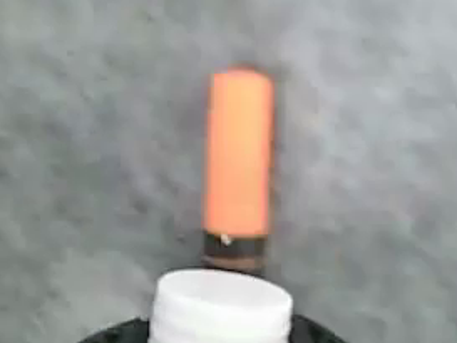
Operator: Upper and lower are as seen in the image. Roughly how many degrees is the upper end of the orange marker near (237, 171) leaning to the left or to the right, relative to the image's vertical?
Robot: to the right by 3°
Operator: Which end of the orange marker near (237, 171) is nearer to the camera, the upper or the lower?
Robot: the upper end
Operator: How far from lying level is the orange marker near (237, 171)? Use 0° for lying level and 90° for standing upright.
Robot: 3°
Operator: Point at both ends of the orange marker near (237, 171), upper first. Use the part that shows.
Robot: (242, 69) and (232, 272)
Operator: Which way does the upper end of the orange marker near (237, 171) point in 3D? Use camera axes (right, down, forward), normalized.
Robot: [0.05, -0.99, -0.15]
